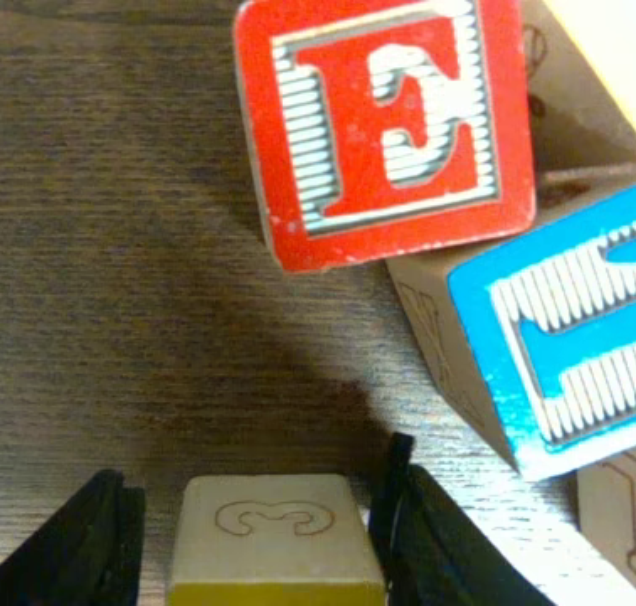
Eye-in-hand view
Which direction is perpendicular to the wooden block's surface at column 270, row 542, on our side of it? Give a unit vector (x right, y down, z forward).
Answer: [-0.01, -0.99, -0.17]
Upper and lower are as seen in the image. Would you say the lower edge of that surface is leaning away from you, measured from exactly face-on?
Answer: No.
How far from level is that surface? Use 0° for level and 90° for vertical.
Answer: 90 degrees.
